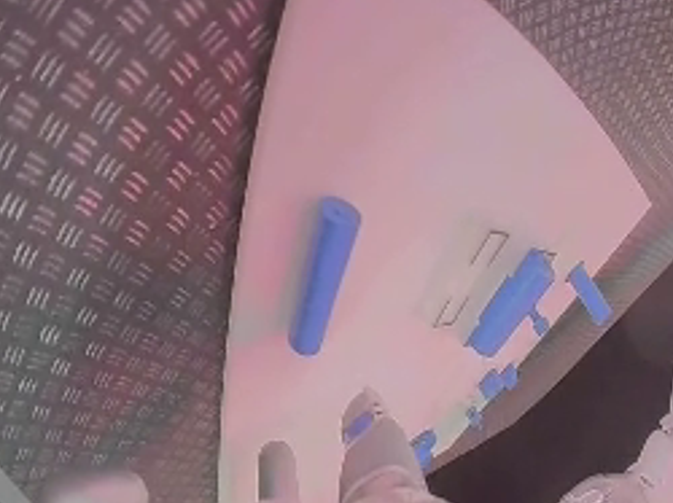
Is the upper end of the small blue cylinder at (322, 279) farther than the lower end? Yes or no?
no
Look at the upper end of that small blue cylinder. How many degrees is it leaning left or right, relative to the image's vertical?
right by 15 degrees
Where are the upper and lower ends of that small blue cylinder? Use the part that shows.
(344, 201) and (302, 355)
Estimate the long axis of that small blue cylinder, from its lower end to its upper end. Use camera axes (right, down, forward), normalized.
(0.29, -0.82, -0.50)
